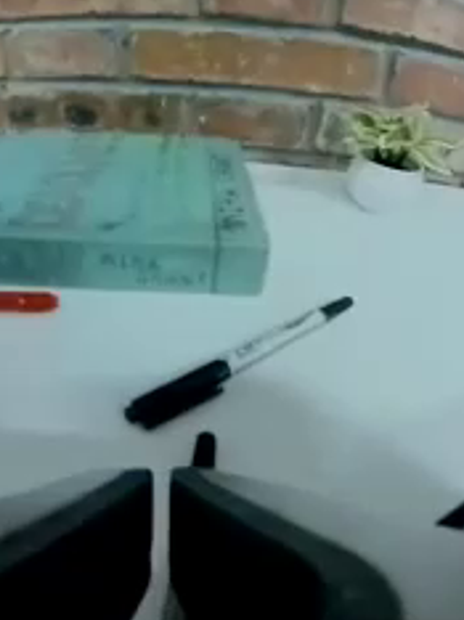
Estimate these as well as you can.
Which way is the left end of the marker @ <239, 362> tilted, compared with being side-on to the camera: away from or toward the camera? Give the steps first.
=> Ends: left <128, 422>; right <348, 296>
Axis, right to left (right, down, forward): [-0.73, 0.36, -0.58]
Result: Toward
